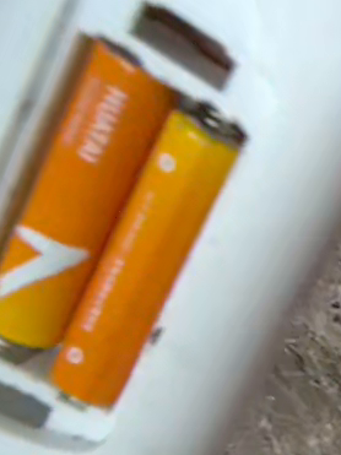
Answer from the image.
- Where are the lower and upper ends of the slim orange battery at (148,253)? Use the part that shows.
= (78,401) and (215,113)
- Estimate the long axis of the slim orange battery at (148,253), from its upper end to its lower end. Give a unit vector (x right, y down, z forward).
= (-0.39, 0.85, 0.36)
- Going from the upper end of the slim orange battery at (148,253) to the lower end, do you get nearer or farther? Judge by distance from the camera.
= Farther.
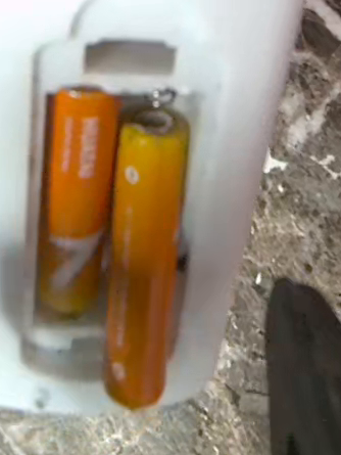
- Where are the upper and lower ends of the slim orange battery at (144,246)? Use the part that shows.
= (155,107) and (132,407)
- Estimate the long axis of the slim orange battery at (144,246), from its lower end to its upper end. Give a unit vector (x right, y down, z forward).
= (0.09, -0.78, -0.62)
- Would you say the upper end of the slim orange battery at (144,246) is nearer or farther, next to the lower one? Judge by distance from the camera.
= Nearer.
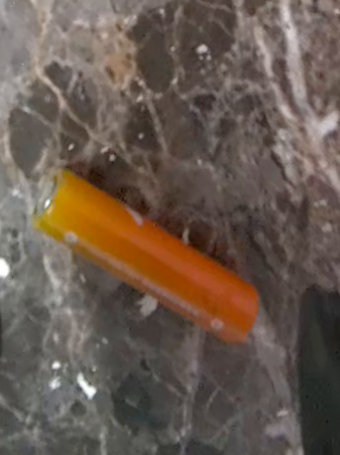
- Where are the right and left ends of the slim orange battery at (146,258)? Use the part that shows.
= (253,324) and (46,196)
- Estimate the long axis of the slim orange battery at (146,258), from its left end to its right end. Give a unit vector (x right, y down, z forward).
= (0.80, 0.44, 0.41)
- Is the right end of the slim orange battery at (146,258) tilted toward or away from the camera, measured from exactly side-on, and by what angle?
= Away from the camera by 24 deg.
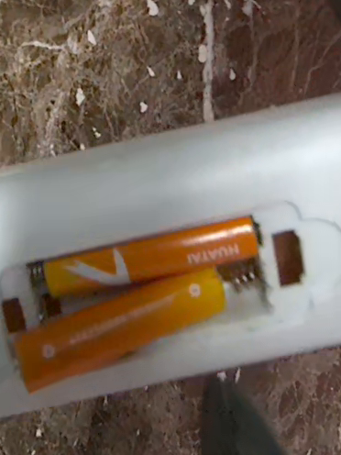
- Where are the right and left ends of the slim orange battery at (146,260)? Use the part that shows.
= (257,234) and (35,285)
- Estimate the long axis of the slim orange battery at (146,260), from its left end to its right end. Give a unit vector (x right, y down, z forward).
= (0.98, -0.22, 0.04)
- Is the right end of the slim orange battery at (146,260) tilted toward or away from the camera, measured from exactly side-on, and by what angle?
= 0 deg.
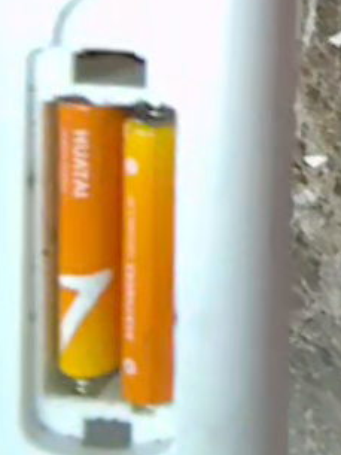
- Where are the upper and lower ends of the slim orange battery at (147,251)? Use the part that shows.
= (148,106) and (147,409)
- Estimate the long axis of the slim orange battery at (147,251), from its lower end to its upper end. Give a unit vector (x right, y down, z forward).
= (-0.06, -0.93, -0.37)
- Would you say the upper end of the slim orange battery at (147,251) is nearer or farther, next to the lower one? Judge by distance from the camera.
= Nearer.
